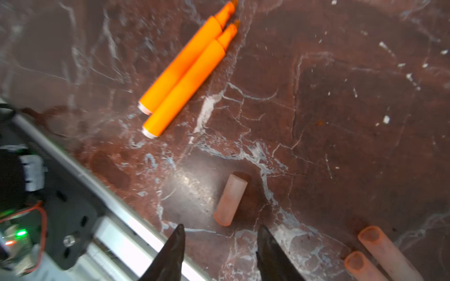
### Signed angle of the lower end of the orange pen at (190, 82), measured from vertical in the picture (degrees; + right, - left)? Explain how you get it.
Ends: lower (146, 136); upper (239, 22)
Result: -39

